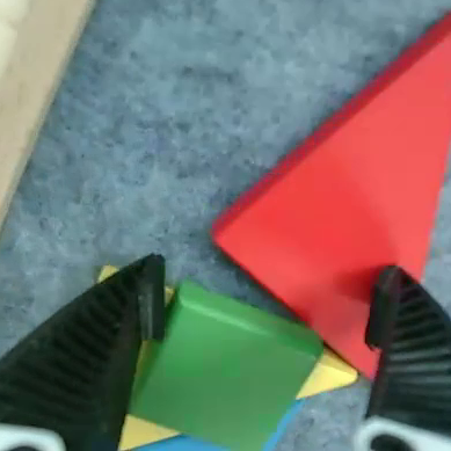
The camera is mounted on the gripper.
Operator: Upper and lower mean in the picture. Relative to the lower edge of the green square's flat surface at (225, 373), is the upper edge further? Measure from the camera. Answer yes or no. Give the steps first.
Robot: Normal (right, down, forward): [0.02, 0.46, -0.89]
Result: no
